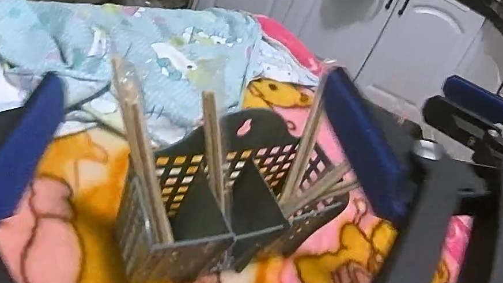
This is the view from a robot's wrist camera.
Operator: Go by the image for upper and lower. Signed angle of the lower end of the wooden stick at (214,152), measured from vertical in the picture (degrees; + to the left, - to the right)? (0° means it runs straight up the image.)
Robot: -7
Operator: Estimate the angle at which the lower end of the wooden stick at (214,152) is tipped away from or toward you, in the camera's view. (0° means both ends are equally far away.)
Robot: away by 35 degrees
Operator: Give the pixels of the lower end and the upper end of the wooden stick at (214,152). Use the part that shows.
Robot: (221,214) and (207,91)
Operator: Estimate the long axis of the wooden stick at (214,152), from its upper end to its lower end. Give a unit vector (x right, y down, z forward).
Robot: x=0.06, y=0.84, z=0.54
